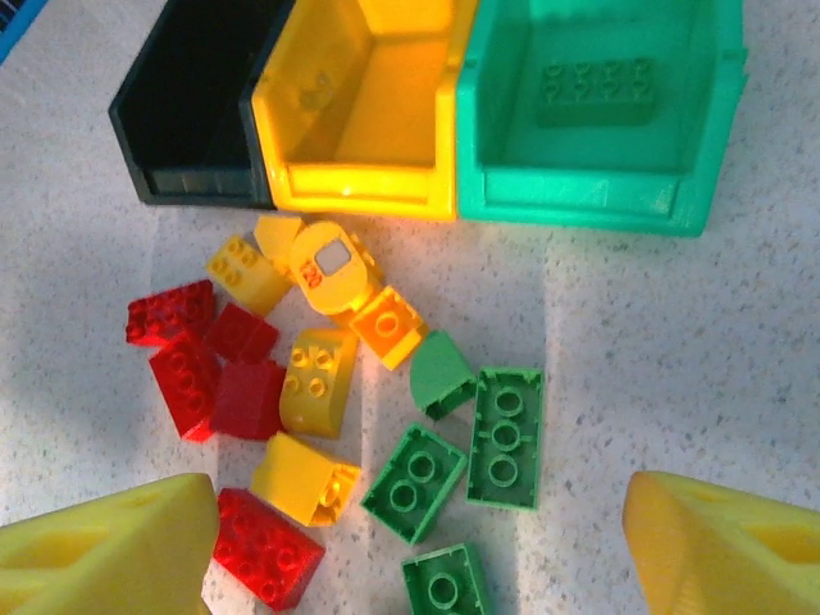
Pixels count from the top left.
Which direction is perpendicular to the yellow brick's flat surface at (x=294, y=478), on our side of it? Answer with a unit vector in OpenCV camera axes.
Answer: [-0.29, -0.38, -0.88]
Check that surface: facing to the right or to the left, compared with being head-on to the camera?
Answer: left
